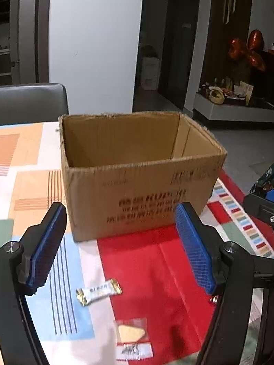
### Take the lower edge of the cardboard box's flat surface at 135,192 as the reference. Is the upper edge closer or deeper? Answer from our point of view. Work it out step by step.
Normal (right, down, forward): [0.31, 0.67, -0.68]
Result: Closer

